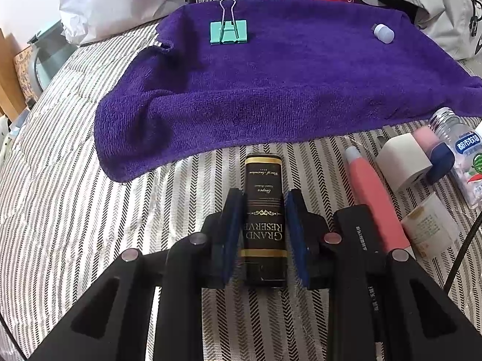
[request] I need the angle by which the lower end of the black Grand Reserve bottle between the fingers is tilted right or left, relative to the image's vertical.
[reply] left by 1 deg
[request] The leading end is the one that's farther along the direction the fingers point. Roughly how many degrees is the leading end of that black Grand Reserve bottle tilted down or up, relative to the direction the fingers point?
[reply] up by 41 deg
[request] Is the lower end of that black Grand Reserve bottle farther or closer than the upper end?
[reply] closer
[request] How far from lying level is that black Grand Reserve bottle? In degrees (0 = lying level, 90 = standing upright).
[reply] 5 deg
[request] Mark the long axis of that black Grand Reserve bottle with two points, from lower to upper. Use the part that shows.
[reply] x=263, y=286 and x=264, y=153
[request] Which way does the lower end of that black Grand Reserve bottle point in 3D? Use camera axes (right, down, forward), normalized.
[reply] (-0.06, 0.92, -0.38)
